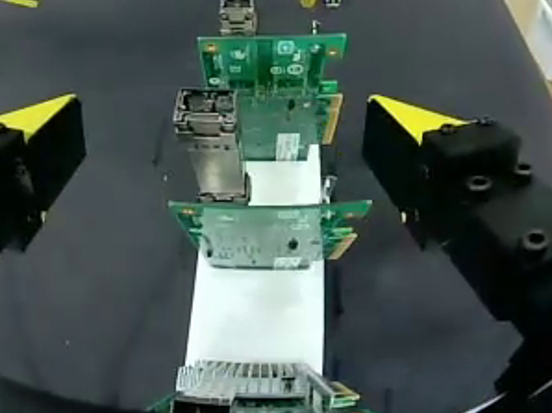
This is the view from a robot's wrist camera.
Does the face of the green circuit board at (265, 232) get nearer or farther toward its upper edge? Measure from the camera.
nearer
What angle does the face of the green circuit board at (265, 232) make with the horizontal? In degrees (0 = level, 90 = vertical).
89°
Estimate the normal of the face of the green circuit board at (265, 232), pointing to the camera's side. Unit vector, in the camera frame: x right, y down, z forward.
x=0.00, y=0.95, z=-0.33
